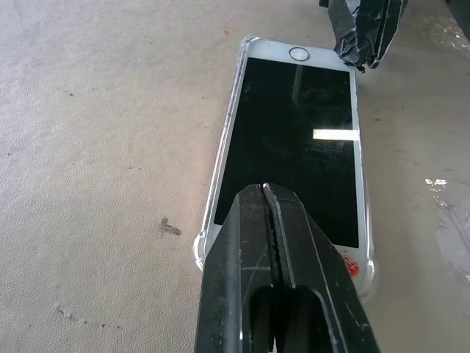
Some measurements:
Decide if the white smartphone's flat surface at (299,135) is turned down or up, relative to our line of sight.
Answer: up
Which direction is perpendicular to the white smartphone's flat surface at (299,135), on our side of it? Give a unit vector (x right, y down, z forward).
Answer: x=0.07, y=-0.48, z=-0.87
